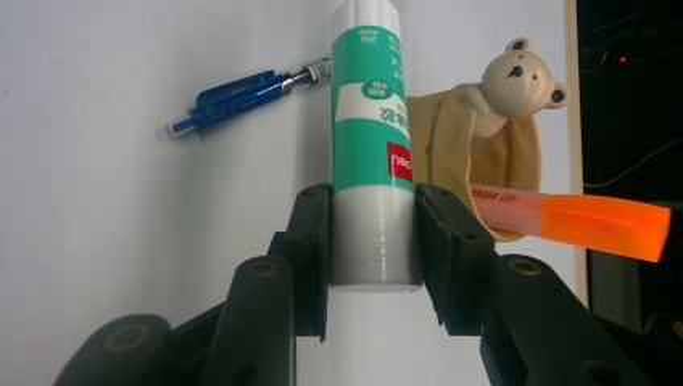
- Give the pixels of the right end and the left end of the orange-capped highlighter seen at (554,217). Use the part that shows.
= (666,236) and (467,201)
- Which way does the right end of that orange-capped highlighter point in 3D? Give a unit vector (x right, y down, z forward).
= [0.66, 0.15, -0.74]
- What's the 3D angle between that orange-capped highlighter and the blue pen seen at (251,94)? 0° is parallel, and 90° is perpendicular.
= 89 degrees.
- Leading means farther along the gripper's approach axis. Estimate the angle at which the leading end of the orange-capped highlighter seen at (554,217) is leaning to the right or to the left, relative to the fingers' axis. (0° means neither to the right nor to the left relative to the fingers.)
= Left by 41 degrees.
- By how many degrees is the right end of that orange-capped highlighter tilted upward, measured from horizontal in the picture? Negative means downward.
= -10
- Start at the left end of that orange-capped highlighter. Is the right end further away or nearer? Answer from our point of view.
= Nearer.
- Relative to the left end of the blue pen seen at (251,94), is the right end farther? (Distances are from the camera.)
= Yep.
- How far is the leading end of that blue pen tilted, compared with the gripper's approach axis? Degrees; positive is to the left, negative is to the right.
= -48
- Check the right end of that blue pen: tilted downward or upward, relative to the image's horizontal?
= Up.
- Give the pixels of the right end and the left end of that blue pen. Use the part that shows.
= (332,64) and (164,126)
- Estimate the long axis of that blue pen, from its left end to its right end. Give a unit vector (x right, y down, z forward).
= [0.71, -0.46, 0.53]
